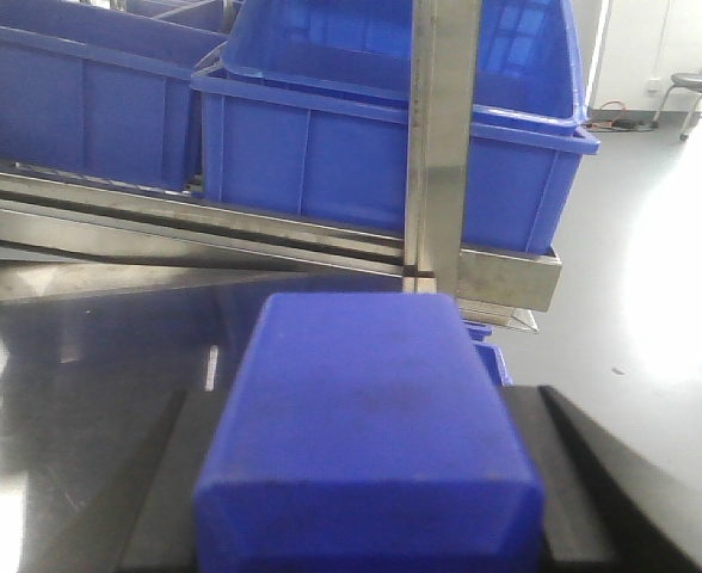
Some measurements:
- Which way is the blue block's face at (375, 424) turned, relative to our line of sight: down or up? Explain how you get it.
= Normal (right, down, forward): [-0.03, -0.91, -0.41]
Result: up
